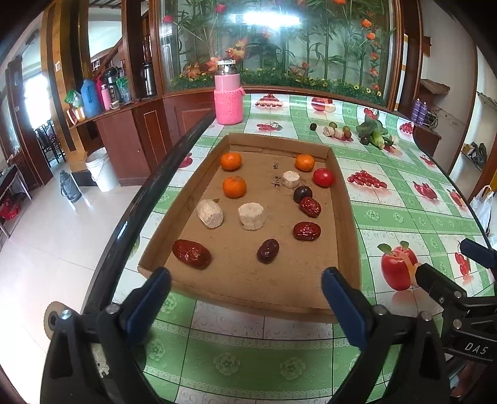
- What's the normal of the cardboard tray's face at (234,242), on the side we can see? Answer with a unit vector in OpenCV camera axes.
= [0.00, -0.73, -0.68]
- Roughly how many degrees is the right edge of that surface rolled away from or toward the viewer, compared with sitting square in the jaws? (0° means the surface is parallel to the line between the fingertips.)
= 2 degrees toward.
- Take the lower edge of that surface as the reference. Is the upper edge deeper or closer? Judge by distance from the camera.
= Deeper.
